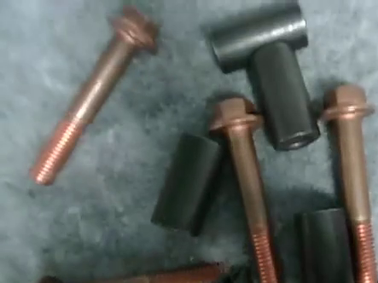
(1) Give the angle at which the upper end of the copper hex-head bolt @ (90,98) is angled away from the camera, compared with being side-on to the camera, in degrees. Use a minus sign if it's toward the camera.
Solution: -5
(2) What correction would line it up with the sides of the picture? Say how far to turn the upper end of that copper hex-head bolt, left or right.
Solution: Turn it left by 33 deg
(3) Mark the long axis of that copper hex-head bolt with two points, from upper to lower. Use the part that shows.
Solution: (144,15) and (36,182)
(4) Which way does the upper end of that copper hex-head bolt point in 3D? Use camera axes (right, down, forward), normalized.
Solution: [0.55, -0.83, -0.04]
